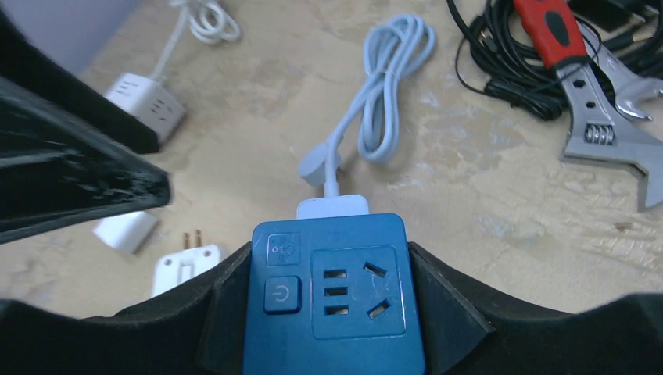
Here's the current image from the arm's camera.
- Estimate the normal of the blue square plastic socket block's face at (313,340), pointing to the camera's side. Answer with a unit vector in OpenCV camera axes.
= x=-0.10, y=-0.50, z=-0.86
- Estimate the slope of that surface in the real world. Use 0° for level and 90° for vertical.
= 12°
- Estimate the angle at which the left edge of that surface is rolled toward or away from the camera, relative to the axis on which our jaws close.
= away by 5°
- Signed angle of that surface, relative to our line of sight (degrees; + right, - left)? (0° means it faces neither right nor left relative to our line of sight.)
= -8
